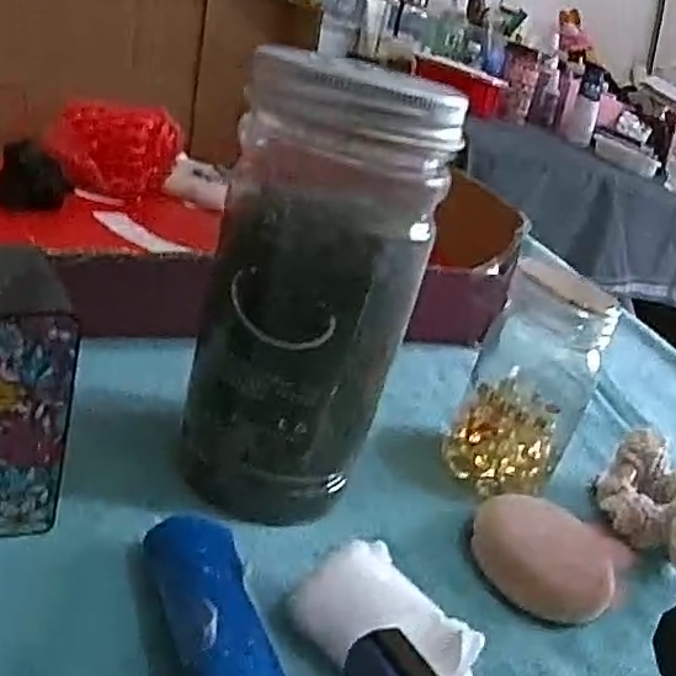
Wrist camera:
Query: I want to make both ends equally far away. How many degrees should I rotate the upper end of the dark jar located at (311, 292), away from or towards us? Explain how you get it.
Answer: Ends: upper (361, 60); lower (244, 521)
Axis, lower to upper (right, down, forward): (0.27, -0.88, -0.38)
Result: turn it 22° away from us
